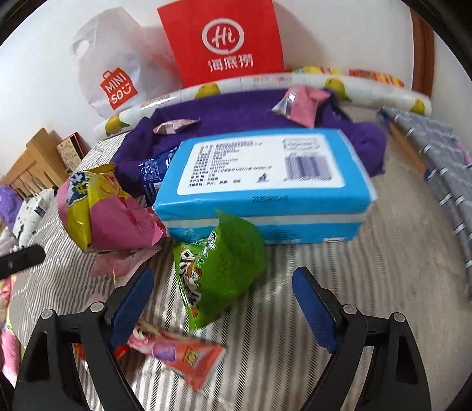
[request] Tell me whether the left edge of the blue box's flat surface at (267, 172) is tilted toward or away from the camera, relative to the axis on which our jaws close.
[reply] away from the camera
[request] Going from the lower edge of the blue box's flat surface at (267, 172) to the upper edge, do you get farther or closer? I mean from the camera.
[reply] farther
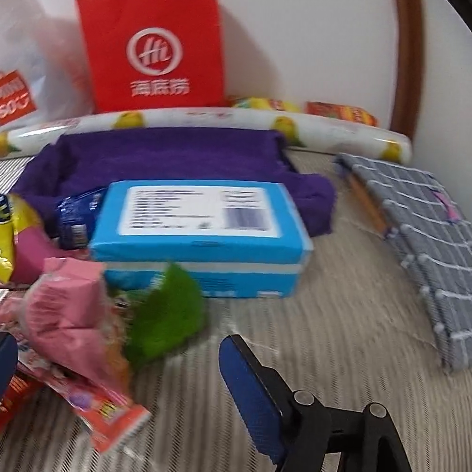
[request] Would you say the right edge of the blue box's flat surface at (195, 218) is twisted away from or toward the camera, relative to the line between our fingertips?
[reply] toward the camera
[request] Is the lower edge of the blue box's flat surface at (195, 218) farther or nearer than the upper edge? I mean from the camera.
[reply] nearer
